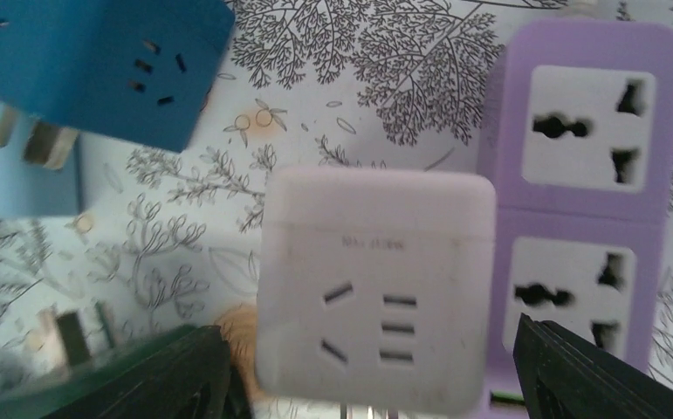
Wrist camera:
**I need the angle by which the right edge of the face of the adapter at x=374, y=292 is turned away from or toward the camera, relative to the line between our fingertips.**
3 degrees toward the camera

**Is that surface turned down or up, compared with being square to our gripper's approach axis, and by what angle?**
26 degrees up

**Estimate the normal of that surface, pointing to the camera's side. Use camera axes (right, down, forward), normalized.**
[-0.19, -0.02, -0.98]

